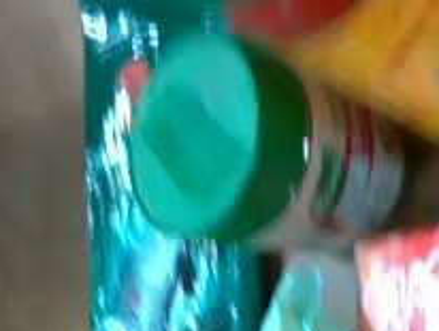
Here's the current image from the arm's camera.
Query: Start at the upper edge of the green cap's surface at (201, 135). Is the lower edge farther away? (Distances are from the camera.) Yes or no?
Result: no
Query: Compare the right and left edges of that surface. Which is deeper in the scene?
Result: left
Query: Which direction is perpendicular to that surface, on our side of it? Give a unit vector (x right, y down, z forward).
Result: (-0.73, -0.12, -0.68)
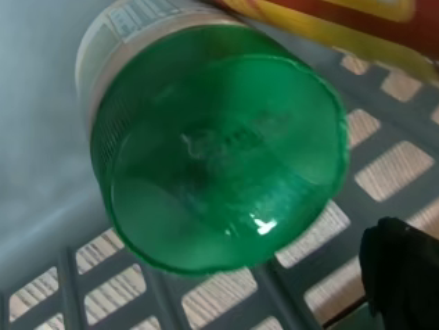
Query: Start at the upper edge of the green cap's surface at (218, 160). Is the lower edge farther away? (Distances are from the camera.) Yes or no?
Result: yes
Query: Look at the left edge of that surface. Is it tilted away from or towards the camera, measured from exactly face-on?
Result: towards
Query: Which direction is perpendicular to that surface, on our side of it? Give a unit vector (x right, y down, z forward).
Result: (0.26, 0.42, -0.87)
